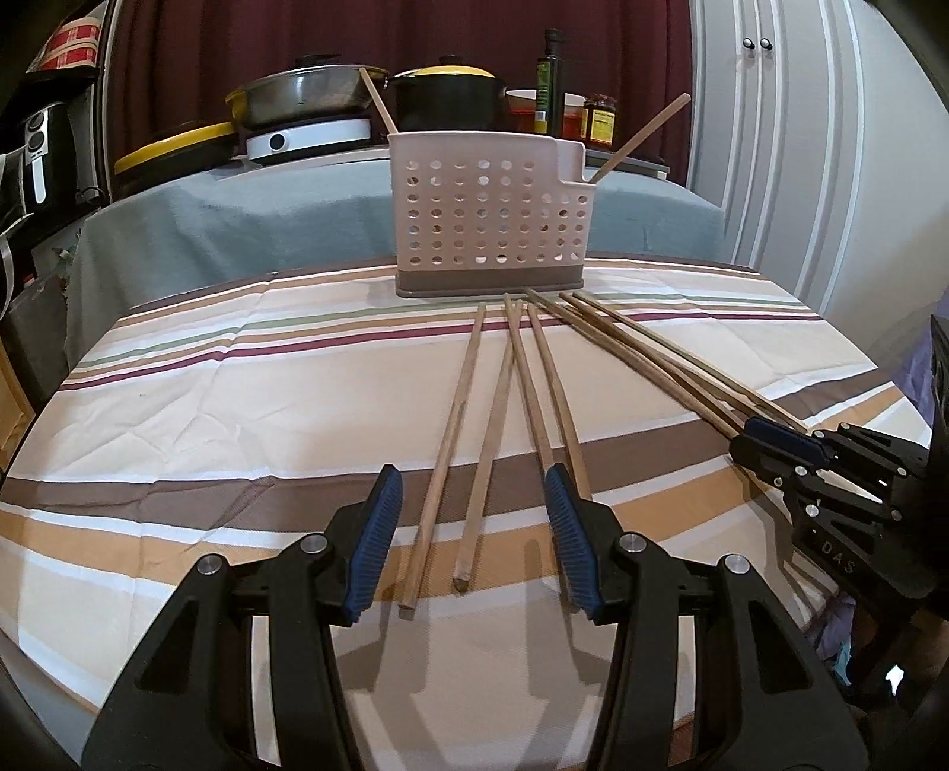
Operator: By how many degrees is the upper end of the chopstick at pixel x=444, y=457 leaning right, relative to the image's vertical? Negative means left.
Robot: 14
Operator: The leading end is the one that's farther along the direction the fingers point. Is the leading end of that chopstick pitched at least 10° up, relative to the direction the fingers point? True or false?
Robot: true
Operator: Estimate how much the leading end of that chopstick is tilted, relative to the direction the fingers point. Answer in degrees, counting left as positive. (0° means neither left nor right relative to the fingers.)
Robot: -9
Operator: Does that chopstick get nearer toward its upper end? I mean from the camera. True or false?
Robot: false
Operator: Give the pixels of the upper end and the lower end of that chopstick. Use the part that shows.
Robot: x=485, y=303 and x=405, y=609
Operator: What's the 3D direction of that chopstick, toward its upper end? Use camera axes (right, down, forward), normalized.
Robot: x=0.14, y=-0.60, z=0.79
